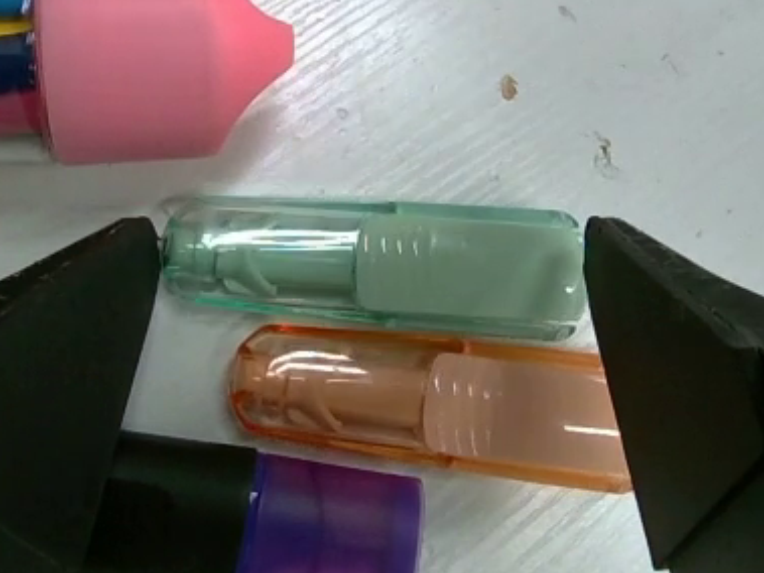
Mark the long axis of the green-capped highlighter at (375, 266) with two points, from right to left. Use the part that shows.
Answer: (585, 289) and (163, 242)
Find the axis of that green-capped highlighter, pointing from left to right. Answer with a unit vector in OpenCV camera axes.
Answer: (0.99, 0.11, 0.06)
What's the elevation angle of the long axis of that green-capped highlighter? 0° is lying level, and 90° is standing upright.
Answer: 8 degrees
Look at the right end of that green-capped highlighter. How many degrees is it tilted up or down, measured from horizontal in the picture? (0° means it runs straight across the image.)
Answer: down by 6 degrees
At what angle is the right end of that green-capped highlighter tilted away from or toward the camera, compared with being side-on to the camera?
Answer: away by 3 degrees
